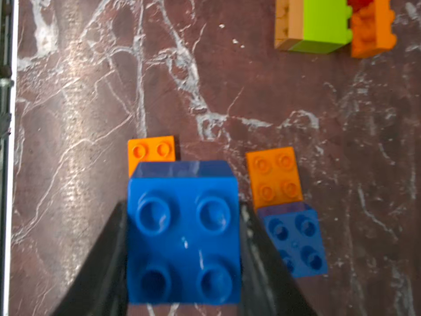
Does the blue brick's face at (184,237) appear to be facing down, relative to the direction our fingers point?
No.
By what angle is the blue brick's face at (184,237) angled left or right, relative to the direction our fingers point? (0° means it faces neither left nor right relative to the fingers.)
Left by 1°.
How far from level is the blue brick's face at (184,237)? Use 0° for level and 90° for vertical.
0°.
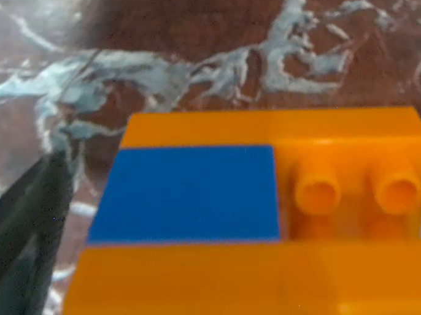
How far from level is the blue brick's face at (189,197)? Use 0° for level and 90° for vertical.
84°.
